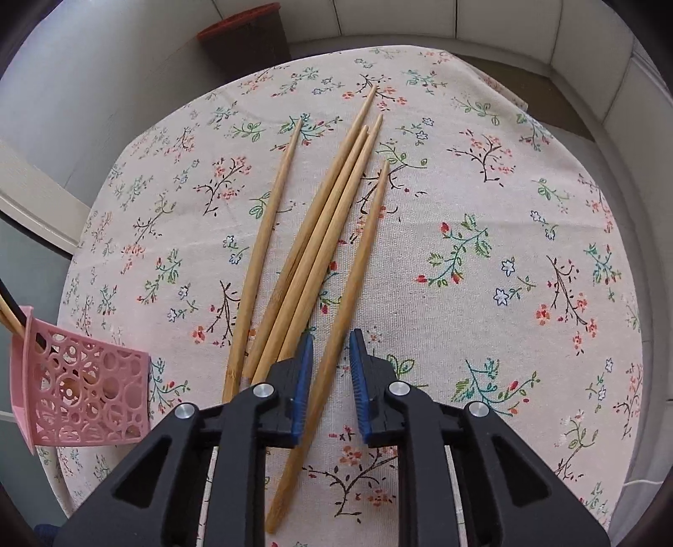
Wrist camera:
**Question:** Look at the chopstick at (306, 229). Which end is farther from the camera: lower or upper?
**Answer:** The upper end

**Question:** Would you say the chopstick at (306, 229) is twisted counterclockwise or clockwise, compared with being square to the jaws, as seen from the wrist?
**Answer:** CW

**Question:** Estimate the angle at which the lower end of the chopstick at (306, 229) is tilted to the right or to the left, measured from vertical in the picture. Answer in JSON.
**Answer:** {"direction": "left", "degrees": 24}

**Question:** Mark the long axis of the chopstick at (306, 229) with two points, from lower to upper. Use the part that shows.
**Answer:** (245, 379) and (377, 86)

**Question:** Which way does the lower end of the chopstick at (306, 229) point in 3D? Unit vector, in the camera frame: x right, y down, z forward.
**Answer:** [-0.35, 0.90, -0.25]

